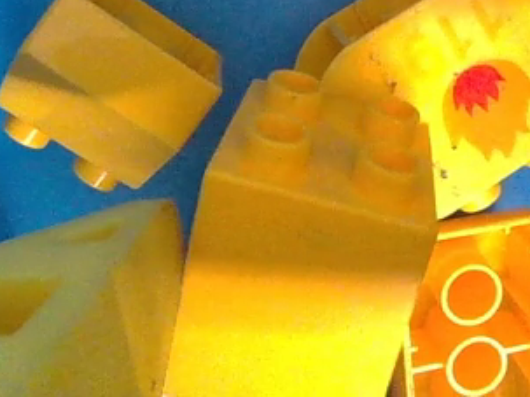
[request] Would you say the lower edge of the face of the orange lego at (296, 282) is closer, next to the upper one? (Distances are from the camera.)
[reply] No.
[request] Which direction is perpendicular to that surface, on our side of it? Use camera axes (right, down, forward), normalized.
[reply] (-0.09, 0.49, -0.87)
